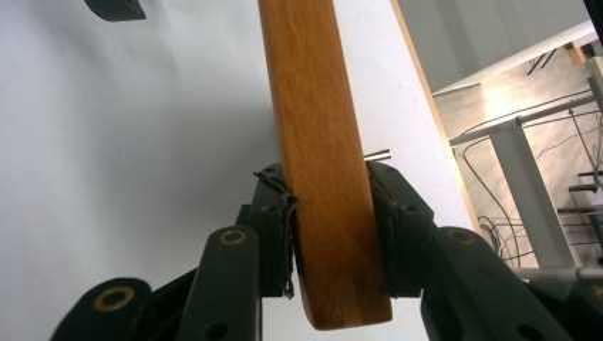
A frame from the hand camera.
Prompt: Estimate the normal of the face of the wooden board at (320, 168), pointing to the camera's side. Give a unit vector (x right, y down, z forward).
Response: [0.07, -0.19, -0.98]

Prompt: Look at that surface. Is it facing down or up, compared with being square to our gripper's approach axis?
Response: Up

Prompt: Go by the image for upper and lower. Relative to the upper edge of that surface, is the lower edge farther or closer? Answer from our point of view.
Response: Closer

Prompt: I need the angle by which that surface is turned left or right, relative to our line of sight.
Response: 7 deg right

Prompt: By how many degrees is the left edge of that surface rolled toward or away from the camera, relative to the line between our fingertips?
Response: 3 deg toward

